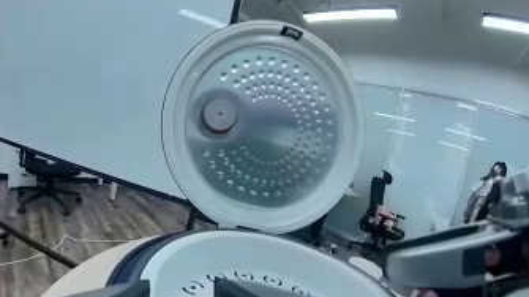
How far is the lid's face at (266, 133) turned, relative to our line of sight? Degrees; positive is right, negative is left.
21
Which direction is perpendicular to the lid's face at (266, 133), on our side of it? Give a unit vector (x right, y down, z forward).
x=0.34, y=0.05, z=-0.94
